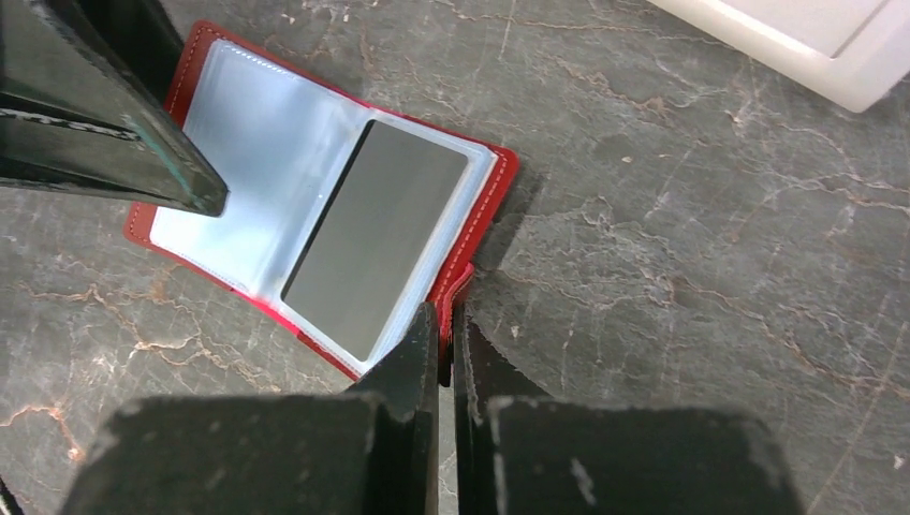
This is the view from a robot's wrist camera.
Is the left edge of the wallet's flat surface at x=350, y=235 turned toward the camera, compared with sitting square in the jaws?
no
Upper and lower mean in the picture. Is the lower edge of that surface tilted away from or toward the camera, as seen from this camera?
toward
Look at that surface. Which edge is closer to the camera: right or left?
right
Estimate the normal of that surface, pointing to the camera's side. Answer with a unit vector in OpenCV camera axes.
x=-0.38, y=-0.15, z=-0.91
